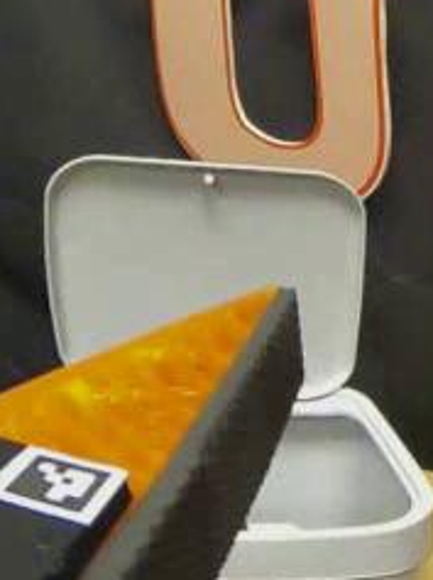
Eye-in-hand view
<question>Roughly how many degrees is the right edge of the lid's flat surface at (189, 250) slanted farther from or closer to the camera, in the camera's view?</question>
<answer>0°.</answer>
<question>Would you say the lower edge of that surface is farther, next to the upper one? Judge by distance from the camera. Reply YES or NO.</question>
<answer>YES</answer>
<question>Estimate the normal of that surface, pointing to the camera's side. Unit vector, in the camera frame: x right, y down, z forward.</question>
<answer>(0.04, 0.40, -0.91)</answer>
